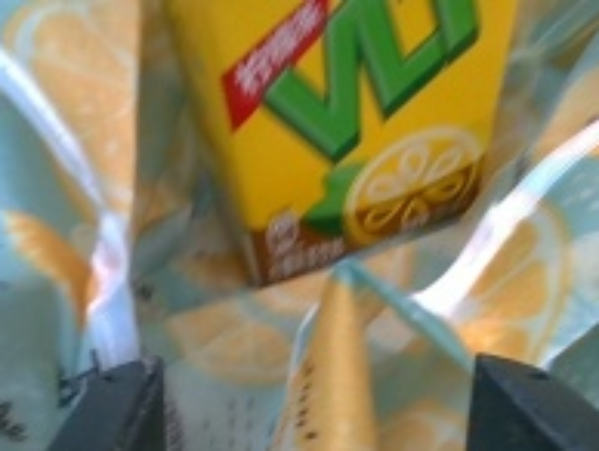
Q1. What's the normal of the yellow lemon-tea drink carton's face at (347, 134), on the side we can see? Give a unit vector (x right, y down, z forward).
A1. x=0.40, y=0.58, z=-0.71

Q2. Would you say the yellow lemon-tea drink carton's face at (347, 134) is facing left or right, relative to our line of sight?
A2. Right

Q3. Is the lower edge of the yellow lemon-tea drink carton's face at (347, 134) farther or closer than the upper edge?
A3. Farther

